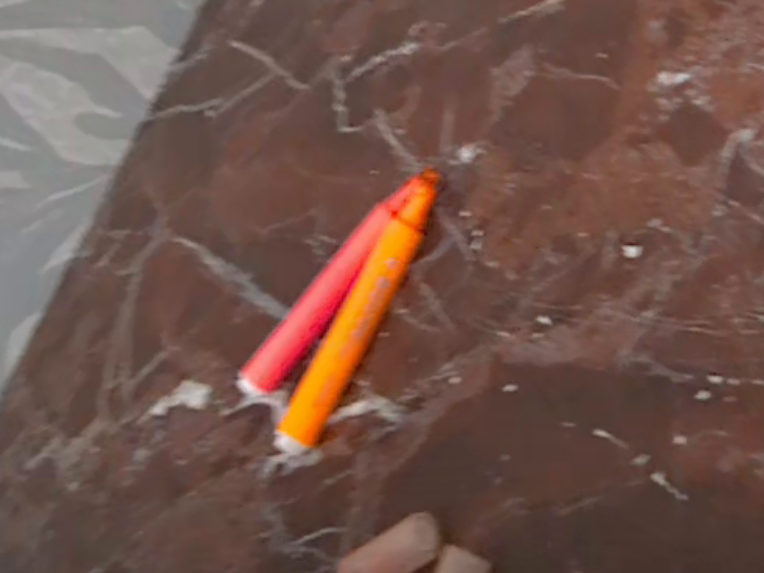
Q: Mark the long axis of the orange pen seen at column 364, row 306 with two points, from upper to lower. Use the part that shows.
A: column 435, row 172 and column 288, row 450
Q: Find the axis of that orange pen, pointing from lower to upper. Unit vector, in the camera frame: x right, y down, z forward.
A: [0.48, -0.87, 0.11]
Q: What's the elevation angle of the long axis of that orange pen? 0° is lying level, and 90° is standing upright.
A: 0°
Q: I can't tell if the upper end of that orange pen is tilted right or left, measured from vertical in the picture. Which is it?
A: right
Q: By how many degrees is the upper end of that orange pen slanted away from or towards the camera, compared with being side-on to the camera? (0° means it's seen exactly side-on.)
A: away from the camera by 5°
